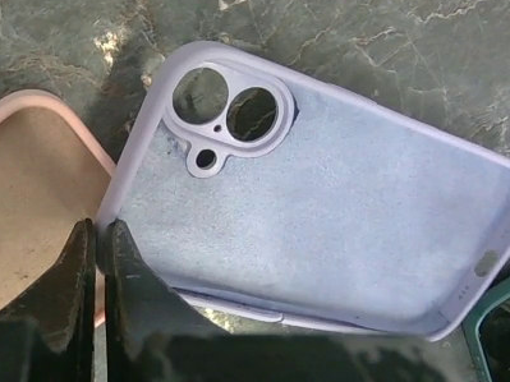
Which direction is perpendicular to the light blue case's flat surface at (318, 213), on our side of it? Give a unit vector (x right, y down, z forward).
[0.49, 0.41, -0.77]
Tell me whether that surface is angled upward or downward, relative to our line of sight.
down
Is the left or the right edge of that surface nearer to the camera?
left
